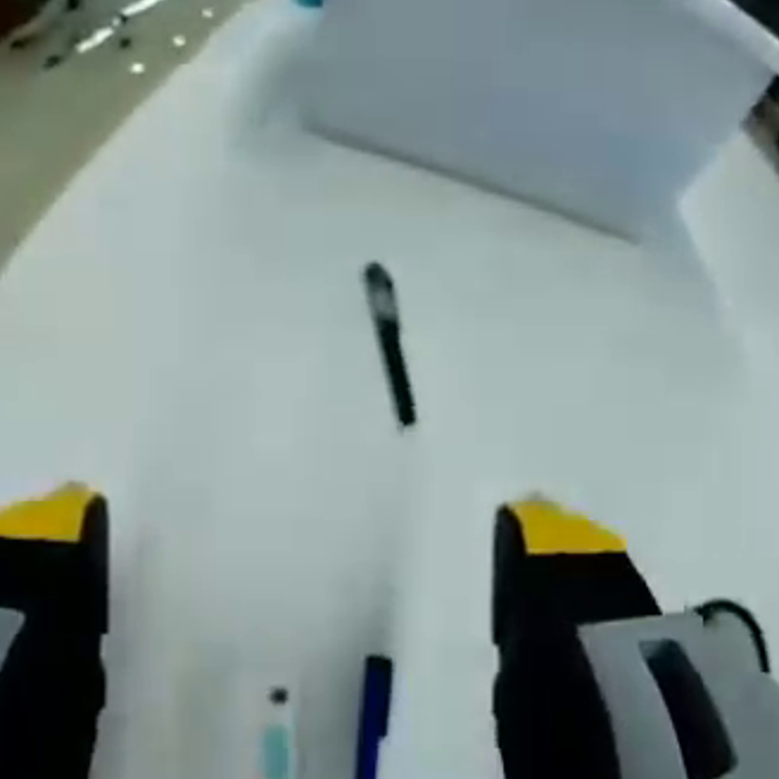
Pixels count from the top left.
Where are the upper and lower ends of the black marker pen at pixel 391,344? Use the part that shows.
373,261 and 406,427
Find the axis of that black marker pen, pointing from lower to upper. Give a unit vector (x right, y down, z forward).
x=-0.16, y=-0.88, z=0.44
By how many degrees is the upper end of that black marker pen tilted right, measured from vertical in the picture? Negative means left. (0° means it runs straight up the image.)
-11
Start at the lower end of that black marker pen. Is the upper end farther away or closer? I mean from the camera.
Farther away
